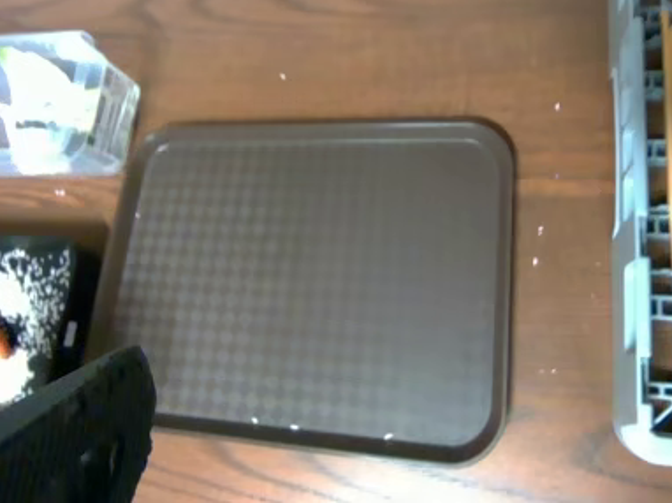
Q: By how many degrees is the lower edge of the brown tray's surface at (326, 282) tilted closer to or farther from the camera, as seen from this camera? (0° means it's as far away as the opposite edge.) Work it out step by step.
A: Normal (right, down, forward): (-0.34, -0.19, -0.92)
Result: 9 deg closer to the camera
